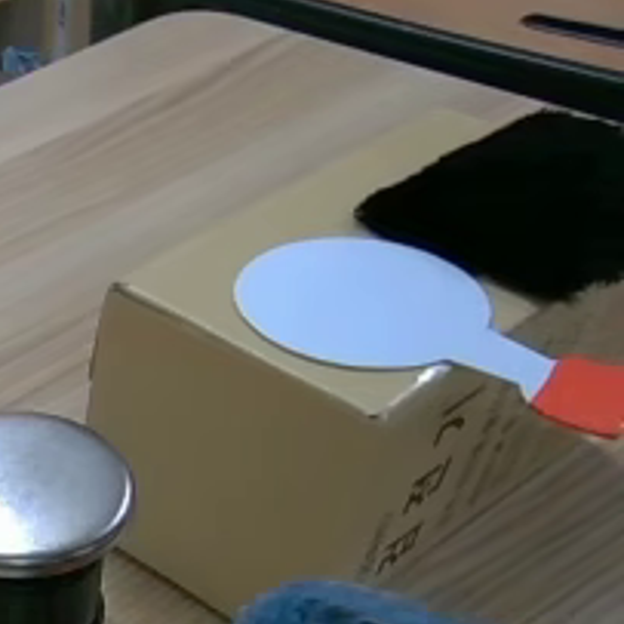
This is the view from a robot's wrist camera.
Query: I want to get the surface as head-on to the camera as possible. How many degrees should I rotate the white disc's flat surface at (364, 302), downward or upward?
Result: turn it 54 degrees downward
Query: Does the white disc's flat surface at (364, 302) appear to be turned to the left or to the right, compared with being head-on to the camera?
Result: to the right
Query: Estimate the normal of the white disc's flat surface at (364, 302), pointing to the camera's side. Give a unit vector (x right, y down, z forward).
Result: [0.22, -0.79, -0.58]
